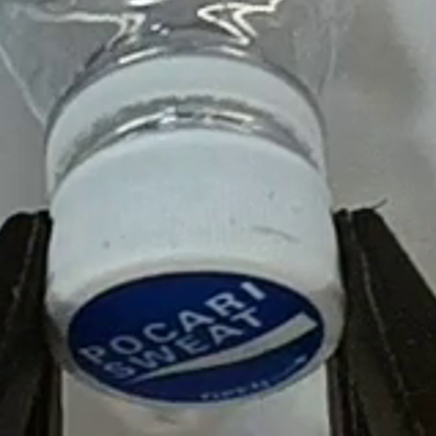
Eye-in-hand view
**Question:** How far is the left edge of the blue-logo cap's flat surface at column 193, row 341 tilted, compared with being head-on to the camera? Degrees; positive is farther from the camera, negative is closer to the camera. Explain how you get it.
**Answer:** Normal (right, down, forward): x=0.03, y=0.72, z=-0.69
Result: -1

